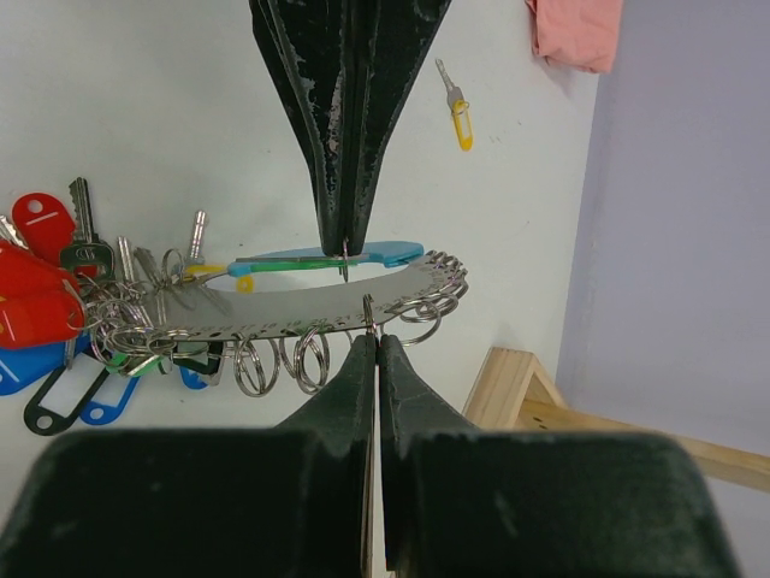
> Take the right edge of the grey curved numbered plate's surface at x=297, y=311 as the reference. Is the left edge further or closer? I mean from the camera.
further
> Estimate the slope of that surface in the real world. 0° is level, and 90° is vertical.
89°
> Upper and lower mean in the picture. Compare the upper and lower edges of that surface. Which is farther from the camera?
upper
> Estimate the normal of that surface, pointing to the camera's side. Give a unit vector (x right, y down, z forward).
x=-0.23, y=-0.91, z=-0.34
